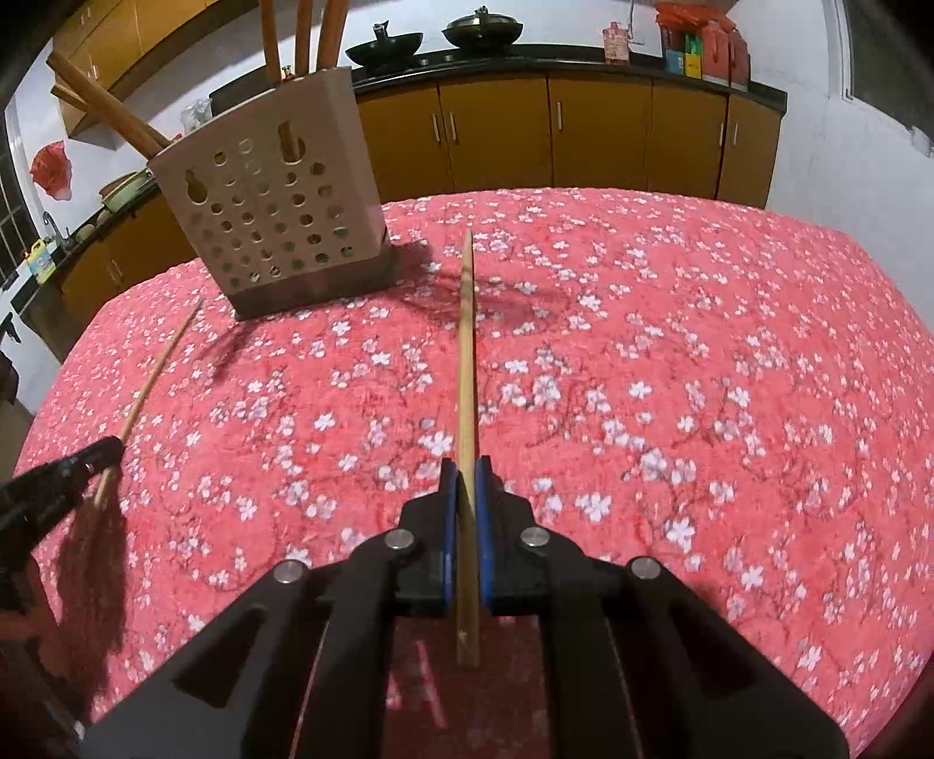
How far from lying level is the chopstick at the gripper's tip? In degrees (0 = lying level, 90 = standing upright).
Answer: 2 degrees
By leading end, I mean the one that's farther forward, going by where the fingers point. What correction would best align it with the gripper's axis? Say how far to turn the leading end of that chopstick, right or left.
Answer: 0 degrees
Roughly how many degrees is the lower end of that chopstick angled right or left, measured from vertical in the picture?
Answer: 0 degrees
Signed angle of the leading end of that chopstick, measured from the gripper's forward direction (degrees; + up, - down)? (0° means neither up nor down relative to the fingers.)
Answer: 34
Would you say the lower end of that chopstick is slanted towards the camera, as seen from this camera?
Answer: yes
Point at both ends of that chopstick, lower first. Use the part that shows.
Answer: x=468, y=667 and x=466, y=229
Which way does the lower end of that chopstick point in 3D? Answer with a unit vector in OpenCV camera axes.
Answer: [0.00, 0.75, -0.66]
